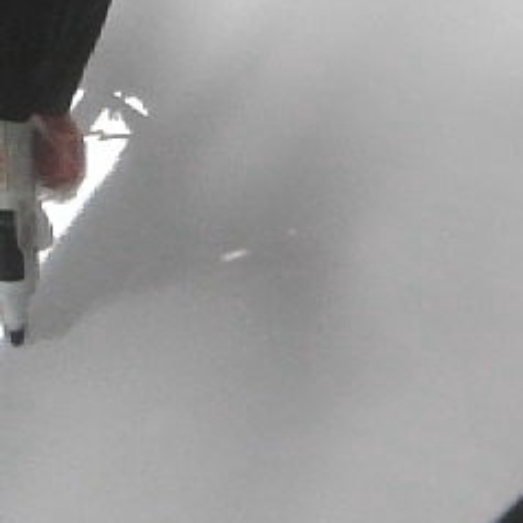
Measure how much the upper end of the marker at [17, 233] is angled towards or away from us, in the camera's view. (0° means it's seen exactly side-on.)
towards by 38°
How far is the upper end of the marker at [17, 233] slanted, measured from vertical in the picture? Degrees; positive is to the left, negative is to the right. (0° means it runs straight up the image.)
0
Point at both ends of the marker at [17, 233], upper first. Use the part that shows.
[17, 122] and [16, 346]
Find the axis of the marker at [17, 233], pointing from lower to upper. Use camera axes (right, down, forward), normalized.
(0.09, -0.77, -0.63)
